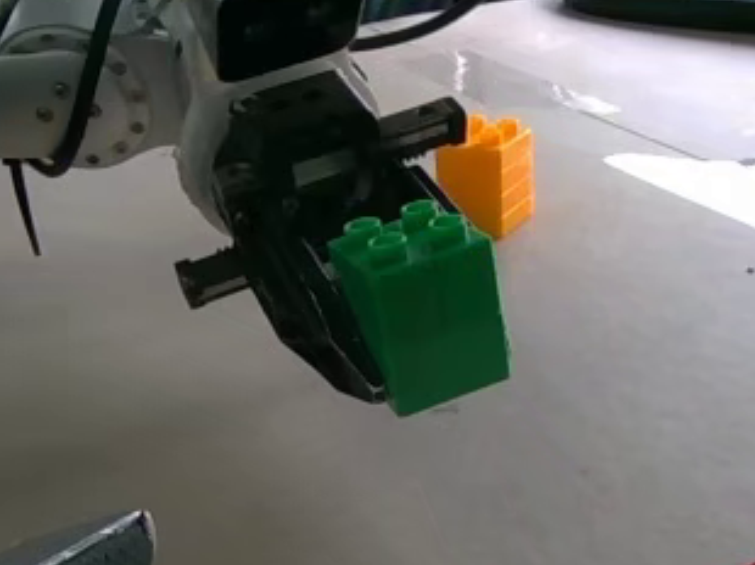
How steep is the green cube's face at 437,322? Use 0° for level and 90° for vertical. 88 degrees
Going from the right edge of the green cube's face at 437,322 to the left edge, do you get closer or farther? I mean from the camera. closer
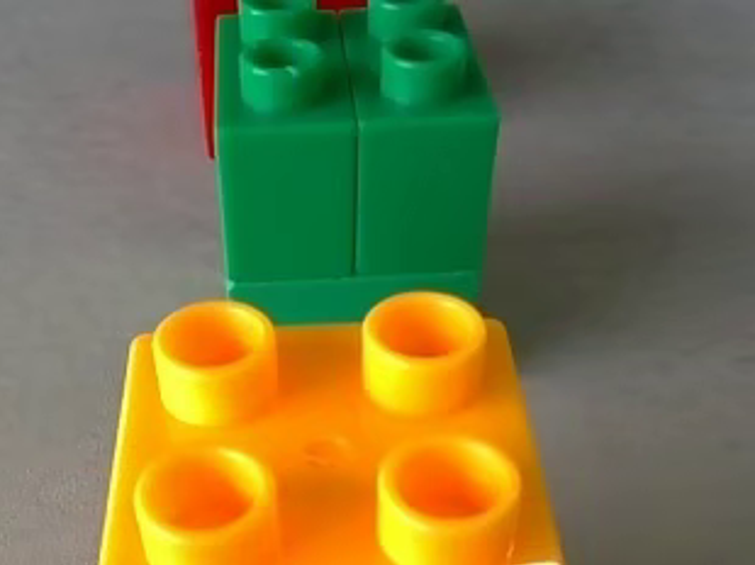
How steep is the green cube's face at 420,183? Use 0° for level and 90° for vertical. 85 degrees
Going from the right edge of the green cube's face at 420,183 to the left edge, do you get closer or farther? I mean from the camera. closer
